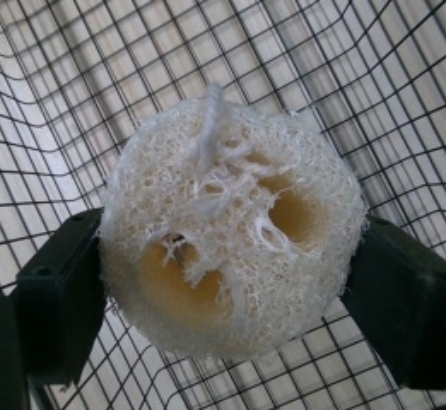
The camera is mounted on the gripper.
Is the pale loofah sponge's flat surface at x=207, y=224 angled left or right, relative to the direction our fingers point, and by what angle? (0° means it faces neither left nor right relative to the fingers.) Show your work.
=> Normal (right, down, forward): (0.08, 0.26, -0.96)
Fingers: (-0.09, -0.31, 0.95)
Result: Left by 1°
